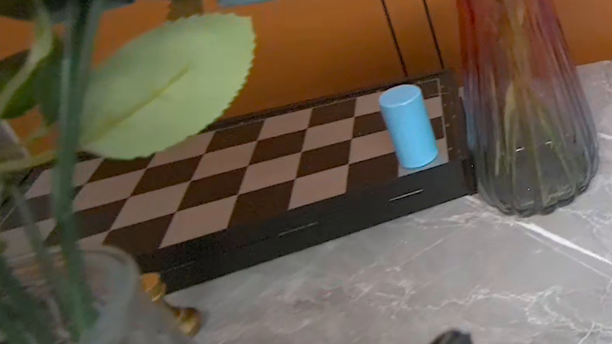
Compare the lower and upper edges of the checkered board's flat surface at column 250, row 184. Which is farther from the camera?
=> upper
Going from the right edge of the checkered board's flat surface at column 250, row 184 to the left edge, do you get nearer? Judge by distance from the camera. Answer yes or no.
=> no
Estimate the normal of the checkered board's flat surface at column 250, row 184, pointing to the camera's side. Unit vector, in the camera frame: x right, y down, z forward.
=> [-0.35, -0.78, -0.52]
